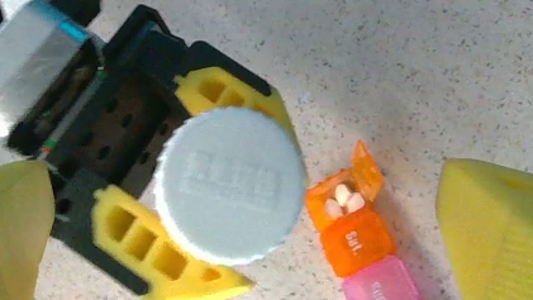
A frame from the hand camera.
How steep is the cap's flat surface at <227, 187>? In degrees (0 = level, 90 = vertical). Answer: 31°
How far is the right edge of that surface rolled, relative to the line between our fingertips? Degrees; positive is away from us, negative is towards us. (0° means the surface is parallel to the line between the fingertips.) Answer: 2
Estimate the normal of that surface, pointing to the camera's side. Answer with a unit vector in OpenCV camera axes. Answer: [0.08, -0.11, -0.99]
